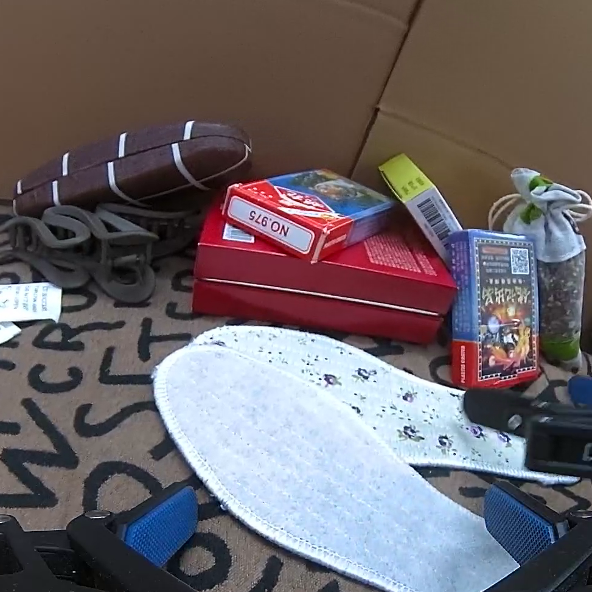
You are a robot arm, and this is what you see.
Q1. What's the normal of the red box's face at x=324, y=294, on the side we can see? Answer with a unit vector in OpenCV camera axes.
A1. [0.07, 0.53, -0.85]

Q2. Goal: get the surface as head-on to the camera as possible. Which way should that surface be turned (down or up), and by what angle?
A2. Turn it 32 degrees up.

